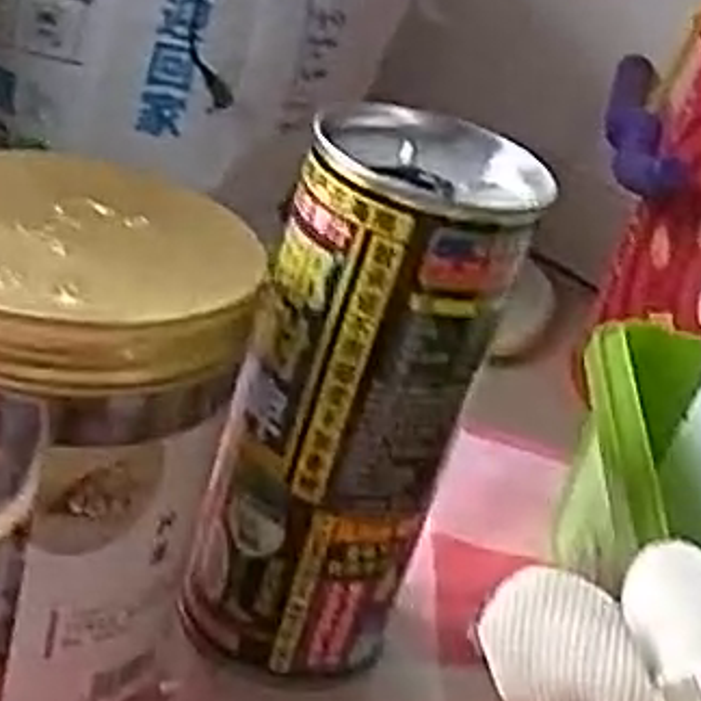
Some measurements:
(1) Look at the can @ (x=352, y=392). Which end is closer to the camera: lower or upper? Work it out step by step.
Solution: Ends: upper (x=444, y=115); lower (x=269, y=673)
Axis, lower to upper (right, down, forward): x=0.25, y=-0.86, z=-0.44
Result: Upper.
